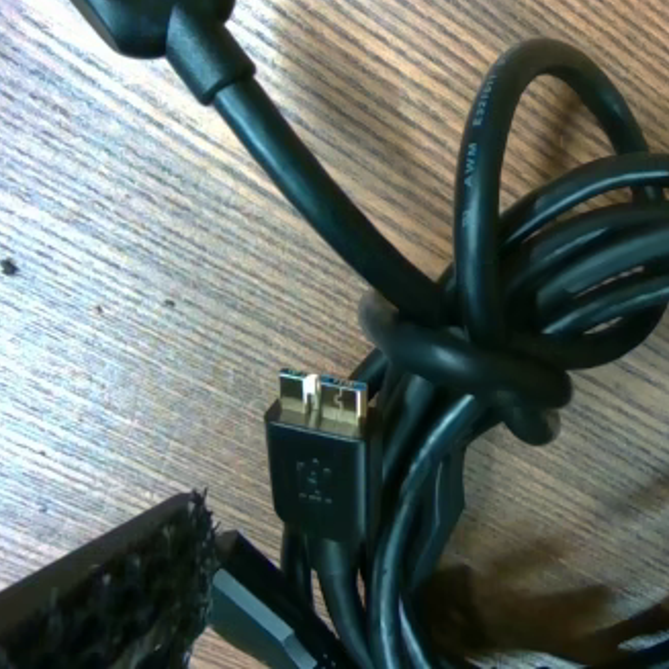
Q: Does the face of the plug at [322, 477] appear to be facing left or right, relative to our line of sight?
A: Left.
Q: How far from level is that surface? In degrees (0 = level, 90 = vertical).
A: 17 deg.
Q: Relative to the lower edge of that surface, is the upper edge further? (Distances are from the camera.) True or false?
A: False.
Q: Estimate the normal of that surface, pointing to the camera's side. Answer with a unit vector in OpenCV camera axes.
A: (-0.30, 0.51, -0.81)
